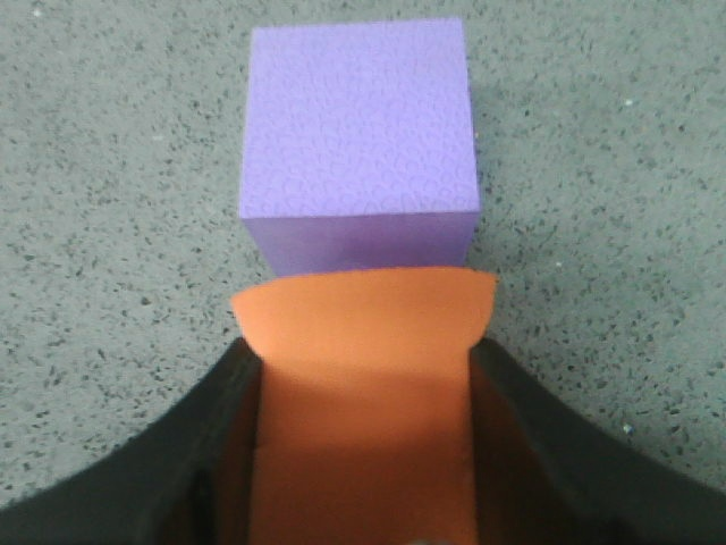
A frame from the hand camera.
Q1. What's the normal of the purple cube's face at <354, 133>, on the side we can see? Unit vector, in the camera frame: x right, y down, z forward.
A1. x=-0.08, y=-0.34, z=-0.94

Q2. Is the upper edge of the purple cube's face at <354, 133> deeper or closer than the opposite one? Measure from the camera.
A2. Deeper.

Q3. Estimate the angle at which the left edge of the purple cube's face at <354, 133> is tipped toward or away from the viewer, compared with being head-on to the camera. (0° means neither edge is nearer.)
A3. 6 degrees away.

